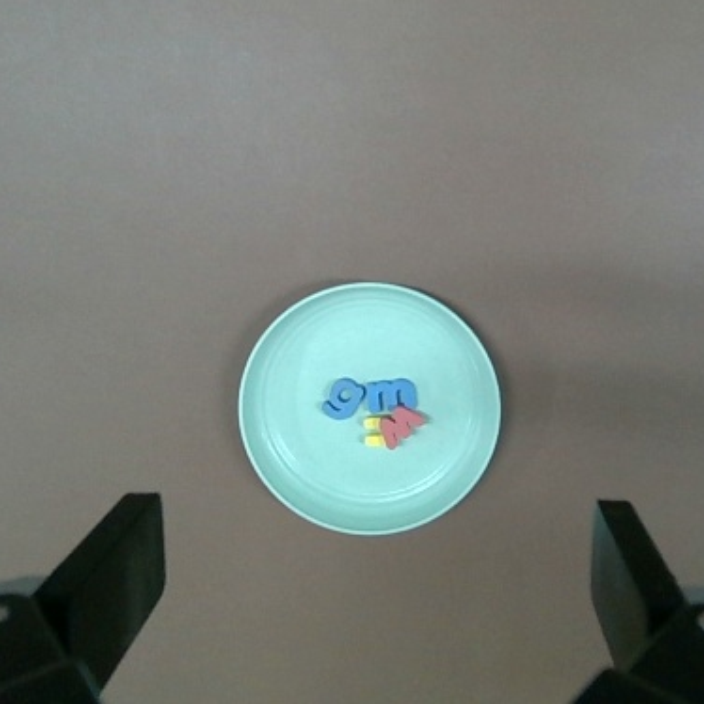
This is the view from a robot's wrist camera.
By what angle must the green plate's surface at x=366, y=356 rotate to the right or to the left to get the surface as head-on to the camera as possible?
turn it to the right by 3 degrees

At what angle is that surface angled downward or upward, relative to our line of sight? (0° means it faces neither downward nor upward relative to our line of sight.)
downward by 14 degrees

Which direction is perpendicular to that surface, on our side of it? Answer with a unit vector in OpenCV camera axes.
[-0.07, 0.23, -0.97]

